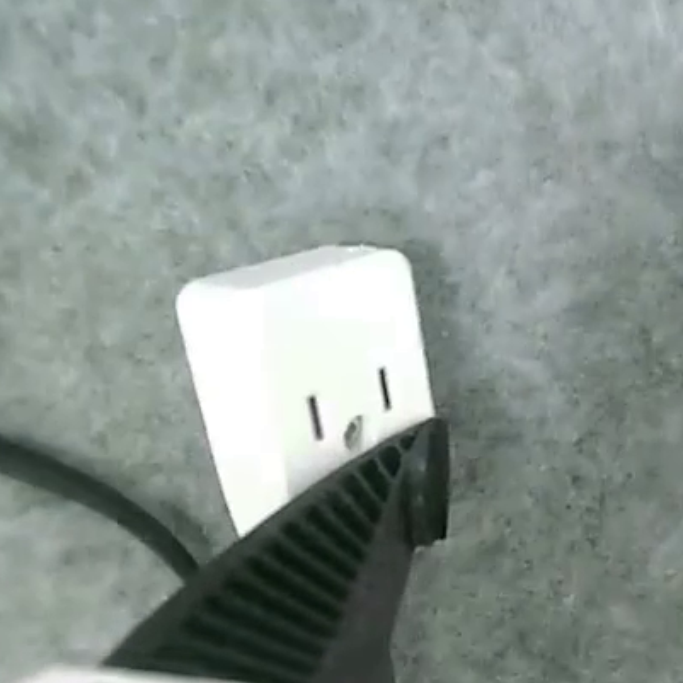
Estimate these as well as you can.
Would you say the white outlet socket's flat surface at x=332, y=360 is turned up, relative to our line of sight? No.
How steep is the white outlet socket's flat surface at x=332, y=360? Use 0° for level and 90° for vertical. 25 deg.
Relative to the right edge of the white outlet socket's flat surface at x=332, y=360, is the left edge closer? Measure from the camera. Yes.
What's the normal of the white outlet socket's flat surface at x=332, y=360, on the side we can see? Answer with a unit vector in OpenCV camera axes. [0.57, 0.16, -0.80]
